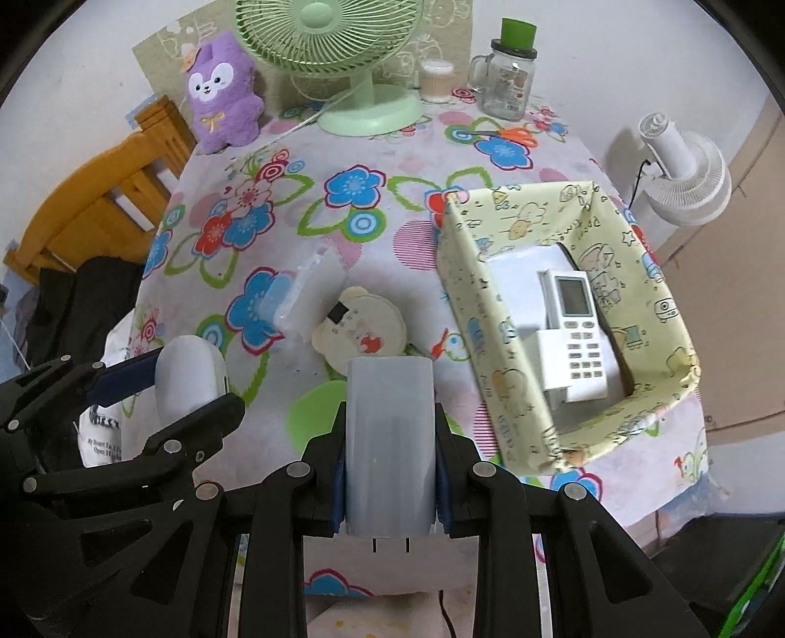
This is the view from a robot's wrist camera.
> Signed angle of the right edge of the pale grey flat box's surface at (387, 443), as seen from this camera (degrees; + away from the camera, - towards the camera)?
-5
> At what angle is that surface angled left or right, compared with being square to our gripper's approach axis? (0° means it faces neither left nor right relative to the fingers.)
6 degrees left
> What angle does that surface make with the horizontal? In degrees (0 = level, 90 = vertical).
3 degrees
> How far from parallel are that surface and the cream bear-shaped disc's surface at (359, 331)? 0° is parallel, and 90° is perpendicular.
9 degrees
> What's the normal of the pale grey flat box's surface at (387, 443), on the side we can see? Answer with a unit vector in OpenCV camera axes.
(-0.07, -0.43, -0.90)
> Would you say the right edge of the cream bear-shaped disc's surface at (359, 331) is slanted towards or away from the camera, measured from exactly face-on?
towards the camera
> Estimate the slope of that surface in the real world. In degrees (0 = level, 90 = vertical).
8 degrees
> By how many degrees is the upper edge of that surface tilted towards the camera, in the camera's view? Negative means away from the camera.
-15
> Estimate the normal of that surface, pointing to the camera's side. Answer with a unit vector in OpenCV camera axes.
(-0.14, -0.29, -0.95)
